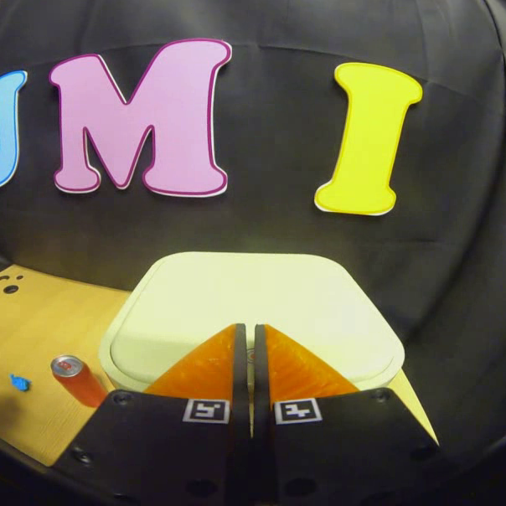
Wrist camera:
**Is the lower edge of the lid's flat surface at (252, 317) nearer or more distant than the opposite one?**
Nearer

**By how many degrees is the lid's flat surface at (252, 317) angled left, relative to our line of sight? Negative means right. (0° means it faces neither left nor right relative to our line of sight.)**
-3

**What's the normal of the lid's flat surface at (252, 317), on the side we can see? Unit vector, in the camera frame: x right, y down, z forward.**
(0.04, -0.91, -0.41)

